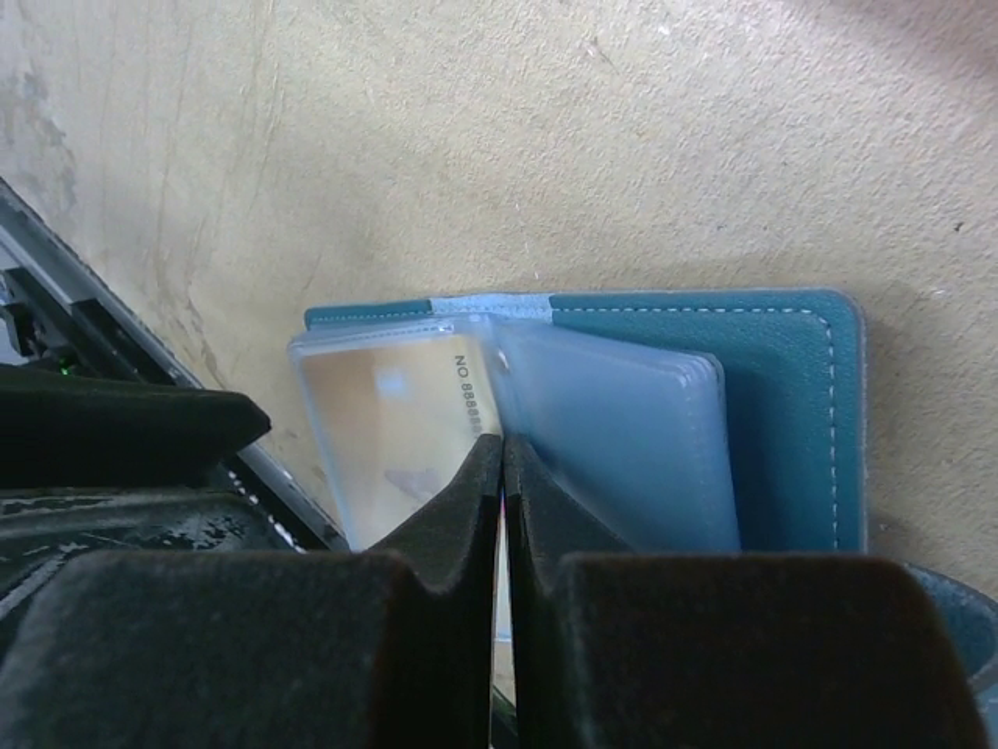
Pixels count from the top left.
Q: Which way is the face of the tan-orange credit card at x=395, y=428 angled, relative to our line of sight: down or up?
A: Down.
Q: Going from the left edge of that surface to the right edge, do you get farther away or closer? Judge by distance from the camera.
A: Closer.
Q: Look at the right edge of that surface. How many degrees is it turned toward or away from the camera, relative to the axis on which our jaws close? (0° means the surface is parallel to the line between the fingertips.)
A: Toward by 22 degrees.
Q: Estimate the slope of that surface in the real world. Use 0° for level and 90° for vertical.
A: 16 degrees.
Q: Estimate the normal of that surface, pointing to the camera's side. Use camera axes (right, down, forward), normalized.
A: (-0.38, 0.36, -0.85)
